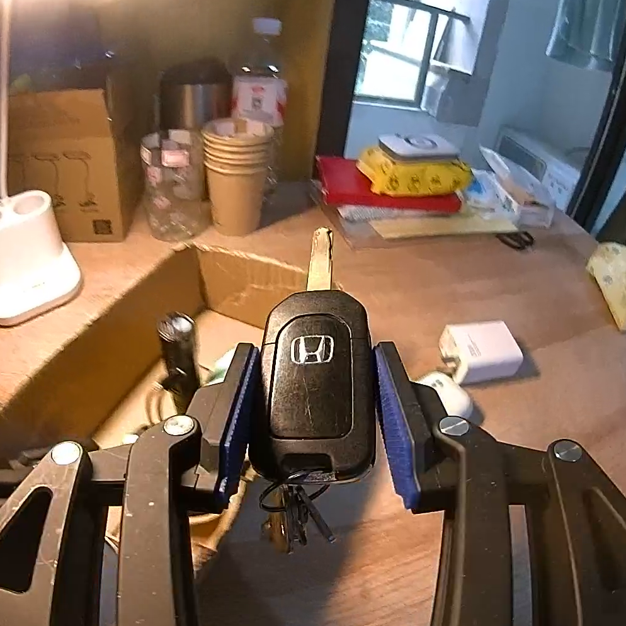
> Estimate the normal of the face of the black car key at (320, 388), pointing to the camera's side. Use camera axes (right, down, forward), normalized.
[-0.06, -0.54, -0.84]
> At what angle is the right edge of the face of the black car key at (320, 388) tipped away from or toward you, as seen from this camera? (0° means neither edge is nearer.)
3 degrees toward.
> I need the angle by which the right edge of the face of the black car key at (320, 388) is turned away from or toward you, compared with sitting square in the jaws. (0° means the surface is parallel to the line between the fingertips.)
4 degrees toward.
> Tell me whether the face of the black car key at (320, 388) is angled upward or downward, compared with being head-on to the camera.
Up.
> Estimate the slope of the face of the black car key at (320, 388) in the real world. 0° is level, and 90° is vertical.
15 degrees.
